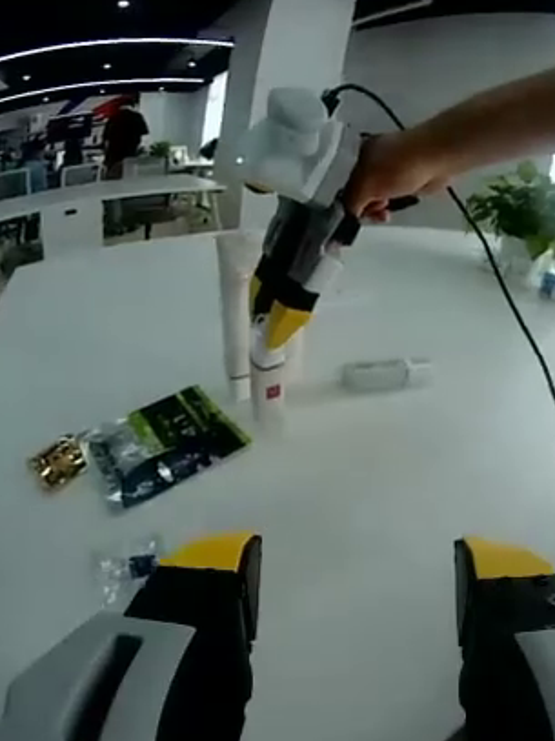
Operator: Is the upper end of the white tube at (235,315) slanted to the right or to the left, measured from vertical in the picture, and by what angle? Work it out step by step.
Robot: Ends: upper (236,232); lower (238,399)
Result: 1° left
